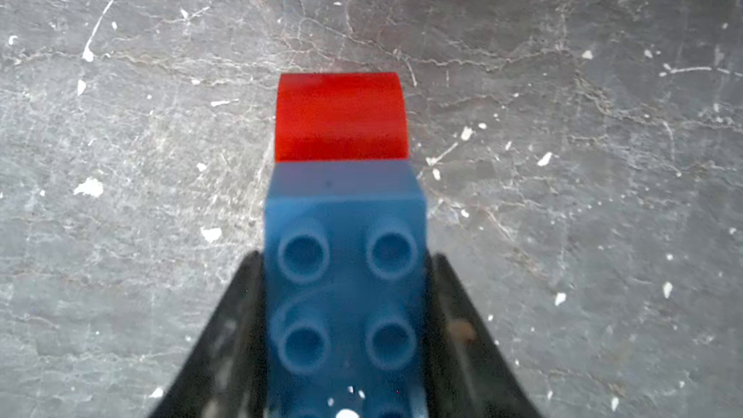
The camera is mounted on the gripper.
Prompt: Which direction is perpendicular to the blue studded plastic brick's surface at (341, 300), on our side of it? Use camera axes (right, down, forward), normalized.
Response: x=0.03, y=0.33, z=-0.94

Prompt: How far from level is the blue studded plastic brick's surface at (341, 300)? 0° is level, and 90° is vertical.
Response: 11 deg

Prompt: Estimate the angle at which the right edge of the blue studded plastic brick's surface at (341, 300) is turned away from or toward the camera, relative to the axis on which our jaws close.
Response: 0 deg

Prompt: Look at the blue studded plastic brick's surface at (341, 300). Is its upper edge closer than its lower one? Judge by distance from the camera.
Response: yes

